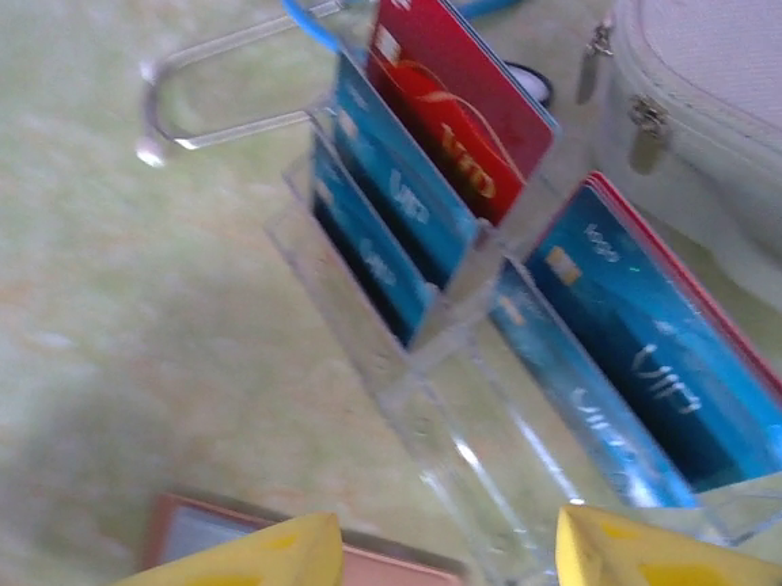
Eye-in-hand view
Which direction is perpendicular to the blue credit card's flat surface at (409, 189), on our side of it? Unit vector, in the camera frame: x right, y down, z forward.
[-0.82, 0.37, -0.44]
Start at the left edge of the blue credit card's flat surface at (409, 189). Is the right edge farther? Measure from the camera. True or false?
False.
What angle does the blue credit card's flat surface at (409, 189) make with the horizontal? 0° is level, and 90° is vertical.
56°.
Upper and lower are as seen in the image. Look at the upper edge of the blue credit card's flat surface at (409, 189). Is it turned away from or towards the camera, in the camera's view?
Towards.
